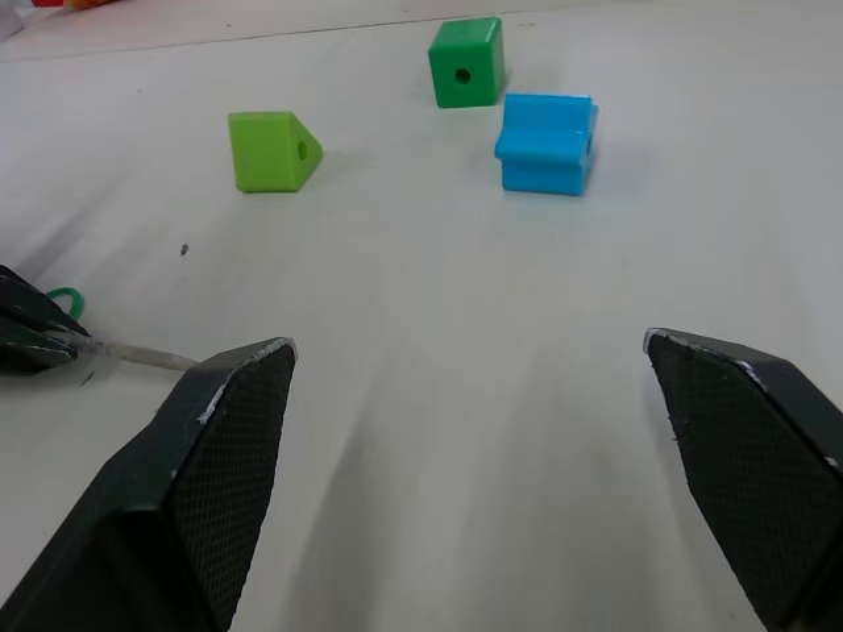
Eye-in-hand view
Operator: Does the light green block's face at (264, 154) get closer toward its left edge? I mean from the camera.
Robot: No.
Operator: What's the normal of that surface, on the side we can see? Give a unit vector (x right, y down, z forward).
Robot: x=-0.26, y=0.33, z=-0.91
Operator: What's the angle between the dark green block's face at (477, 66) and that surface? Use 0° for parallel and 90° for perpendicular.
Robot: 25°.
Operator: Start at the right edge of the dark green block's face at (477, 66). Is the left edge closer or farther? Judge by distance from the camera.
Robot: Farther.
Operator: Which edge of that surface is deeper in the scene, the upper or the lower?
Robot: Lower.
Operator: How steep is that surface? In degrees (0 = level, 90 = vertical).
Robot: 86°.
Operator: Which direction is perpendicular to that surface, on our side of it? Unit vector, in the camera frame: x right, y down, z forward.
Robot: x=-0.22, y=0.70, z=-0.68
